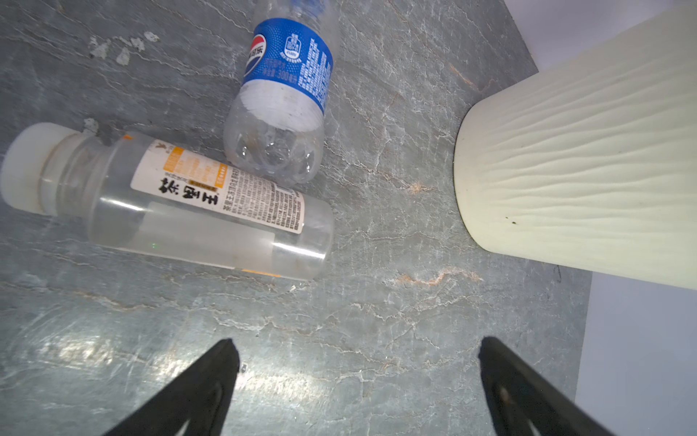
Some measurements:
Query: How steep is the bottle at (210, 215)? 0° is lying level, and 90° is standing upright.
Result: 2°
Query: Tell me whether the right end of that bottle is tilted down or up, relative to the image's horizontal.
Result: Down
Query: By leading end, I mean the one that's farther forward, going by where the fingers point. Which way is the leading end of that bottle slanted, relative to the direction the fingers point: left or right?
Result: Right
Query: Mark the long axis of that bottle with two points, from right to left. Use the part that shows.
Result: (328, 251) and (6, 152)
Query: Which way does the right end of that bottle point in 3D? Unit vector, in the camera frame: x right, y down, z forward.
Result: x=0.82, y=0.31, z=0.48
